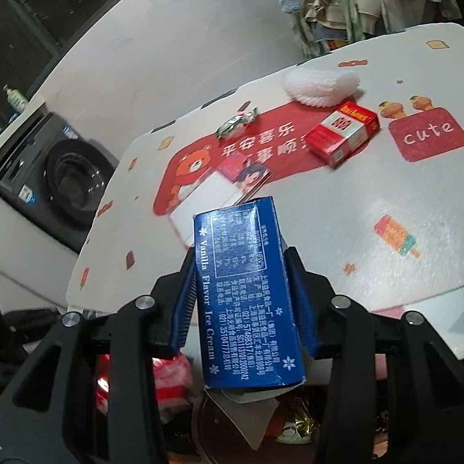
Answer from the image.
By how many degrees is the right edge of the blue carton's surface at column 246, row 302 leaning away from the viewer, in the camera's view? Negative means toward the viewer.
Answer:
-14
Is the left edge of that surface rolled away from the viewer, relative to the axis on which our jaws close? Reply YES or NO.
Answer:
YES
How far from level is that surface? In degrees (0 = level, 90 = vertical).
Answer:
17°
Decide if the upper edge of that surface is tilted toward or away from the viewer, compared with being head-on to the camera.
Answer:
away from the viewer
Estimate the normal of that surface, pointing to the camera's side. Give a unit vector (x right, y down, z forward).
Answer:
[-0.29, -0.40, -0.87]
